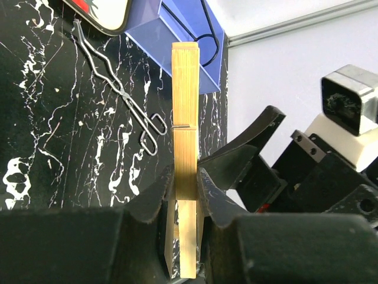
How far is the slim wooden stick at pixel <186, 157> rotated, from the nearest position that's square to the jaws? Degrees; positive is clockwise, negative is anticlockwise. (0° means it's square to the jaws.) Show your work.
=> Ends: upper <184, 42>; lower <187, 278>
Axis, lower to upper (right, down, forward): x=0.00, y=-0.86, z=-0.51
Fingers: x=0.01, y=-0.76, z=0.66
Result: -1
